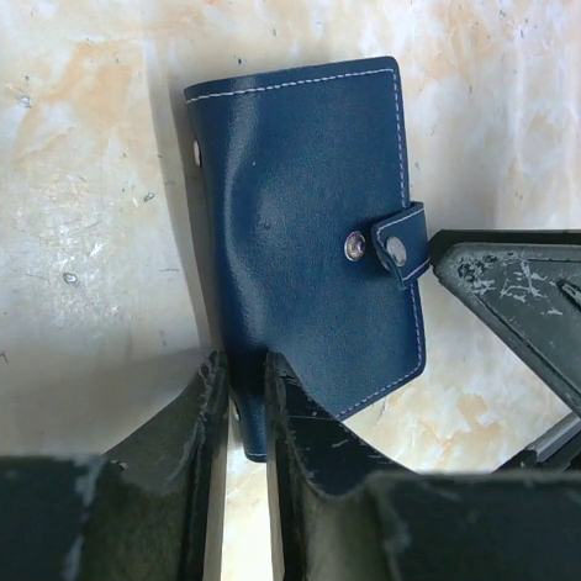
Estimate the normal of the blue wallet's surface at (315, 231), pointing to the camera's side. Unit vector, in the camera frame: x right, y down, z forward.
(0.60, 0.16, -0.78)

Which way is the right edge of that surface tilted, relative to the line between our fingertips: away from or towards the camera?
Away from the camera

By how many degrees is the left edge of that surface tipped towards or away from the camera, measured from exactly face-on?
Towards the camera by 39°

